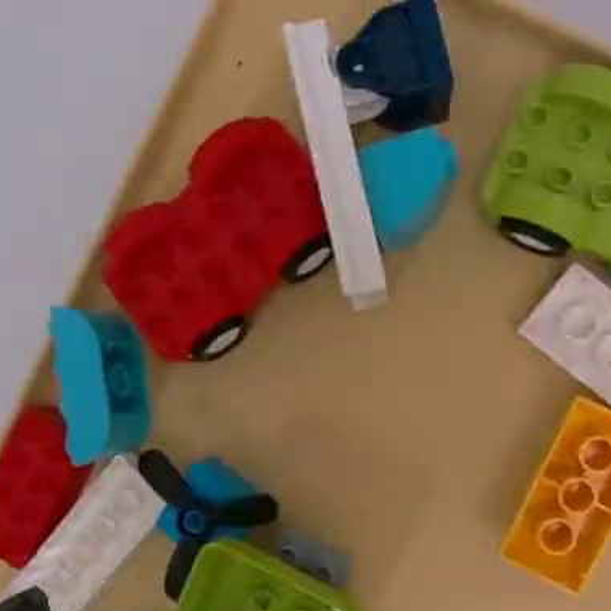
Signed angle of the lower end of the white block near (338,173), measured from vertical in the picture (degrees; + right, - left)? 13
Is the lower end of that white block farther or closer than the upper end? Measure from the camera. closer
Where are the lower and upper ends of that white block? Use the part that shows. (370,307) and (301,19)
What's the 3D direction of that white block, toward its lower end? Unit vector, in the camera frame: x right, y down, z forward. (0.22, 0.96, -0.17)
